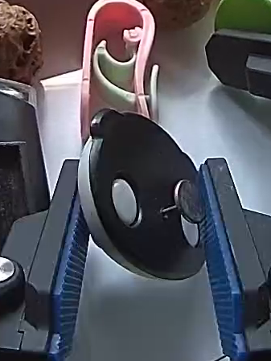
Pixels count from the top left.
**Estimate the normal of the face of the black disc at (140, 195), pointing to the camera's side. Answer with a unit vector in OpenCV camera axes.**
x=0.72, y=-0.24, z=-0.65

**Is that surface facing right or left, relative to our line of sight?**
right

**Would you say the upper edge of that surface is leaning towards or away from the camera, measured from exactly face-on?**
away

